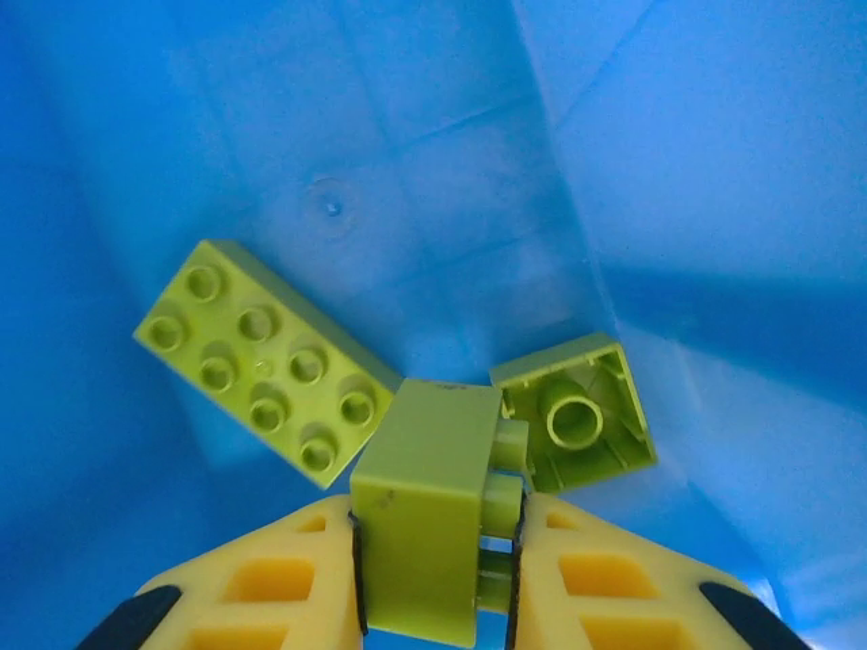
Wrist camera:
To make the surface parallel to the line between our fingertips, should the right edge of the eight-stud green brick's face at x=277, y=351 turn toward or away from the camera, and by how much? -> turn it 4 degrees away from the camera
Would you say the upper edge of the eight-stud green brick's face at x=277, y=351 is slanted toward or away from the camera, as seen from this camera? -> toward
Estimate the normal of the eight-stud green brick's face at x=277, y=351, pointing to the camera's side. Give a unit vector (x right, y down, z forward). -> x=-0.07, y=0.13, z=-0.99
